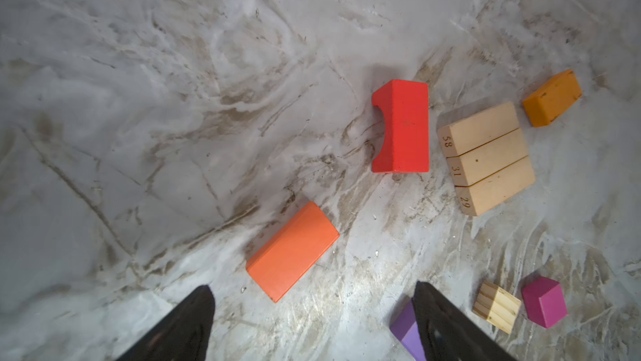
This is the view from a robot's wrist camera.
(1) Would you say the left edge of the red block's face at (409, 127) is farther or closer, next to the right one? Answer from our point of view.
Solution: closer
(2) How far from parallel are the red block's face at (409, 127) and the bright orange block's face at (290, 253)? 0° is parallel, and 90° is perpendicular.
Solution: 1 degree
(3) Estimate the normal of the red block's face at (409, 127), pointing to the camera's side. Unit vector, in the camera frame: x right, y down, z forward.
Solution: (0.25, 0.02, -0.97)
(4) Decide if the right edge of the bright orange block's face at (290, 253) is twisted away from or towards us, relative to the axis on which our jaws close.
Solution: away
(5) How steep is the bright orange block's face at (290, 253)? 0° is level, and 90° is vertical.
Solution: 0 degrees
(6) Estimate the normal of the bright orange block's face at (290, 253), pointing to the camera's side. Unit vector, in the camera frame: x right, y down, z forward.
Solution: (0.26, 0.02, -0.96)
